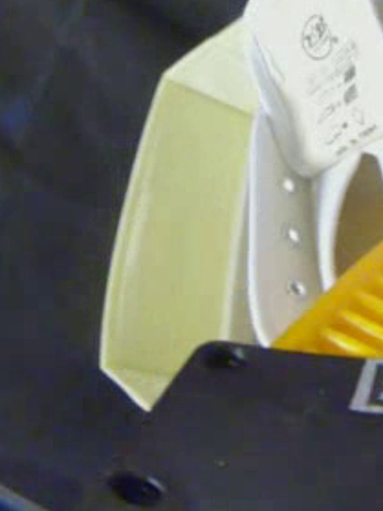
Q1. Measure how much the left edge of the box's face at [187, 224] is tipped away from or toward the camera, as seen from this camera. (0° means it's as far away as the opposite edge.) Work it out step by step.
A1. Normal (right, down, forward): (0.26, -0.01, -0.96)
Result: toward by 15 deg

